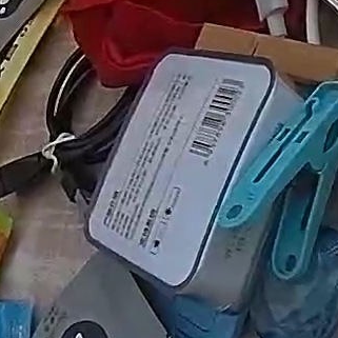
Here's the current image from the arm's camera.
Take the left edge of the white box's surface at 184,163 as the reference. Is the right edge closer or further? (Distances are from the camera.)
closer
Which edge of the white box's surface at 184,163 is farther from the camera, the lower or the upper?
upper
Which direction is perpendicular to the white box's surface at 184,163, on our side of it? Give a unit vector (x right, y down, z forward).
x=-0.72, y=-0.40, z=-0.56
